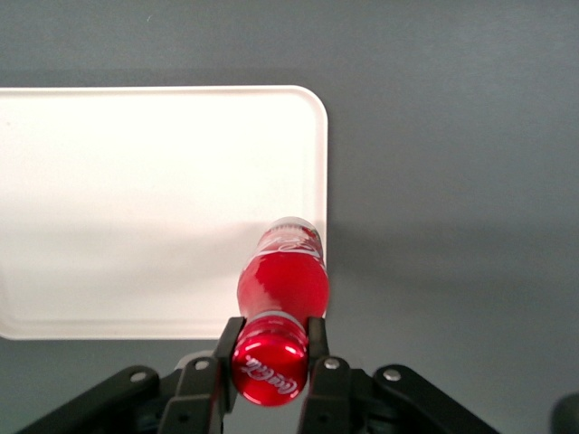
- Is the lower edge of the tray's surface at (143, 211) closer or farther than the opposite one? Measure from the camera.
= Farther
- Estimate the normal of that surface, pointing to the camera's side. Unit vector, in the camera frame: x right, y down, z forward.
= (0.00, 0.21, -0.98)
